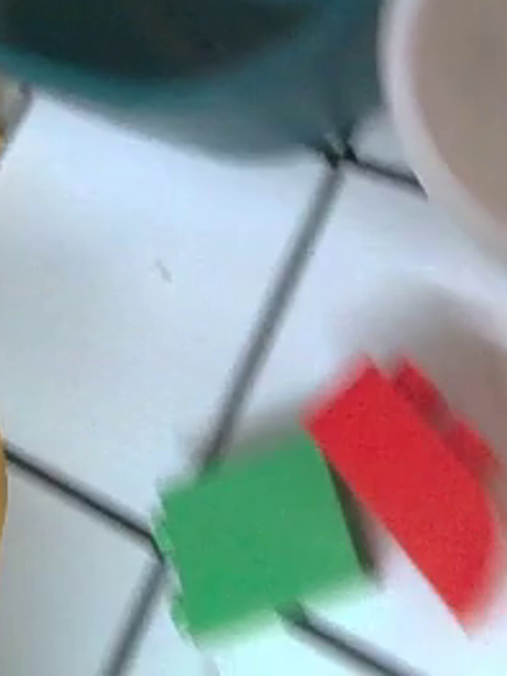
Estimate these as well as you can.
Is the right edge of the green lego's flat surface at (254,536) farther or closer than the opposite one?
closer

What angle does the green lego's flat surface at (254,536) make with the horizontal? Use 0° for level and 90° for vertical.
1 deg

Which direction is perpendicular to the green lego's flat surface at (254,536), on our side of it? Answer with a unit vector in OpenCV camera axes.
(-0.34, -0.20, -0.92)

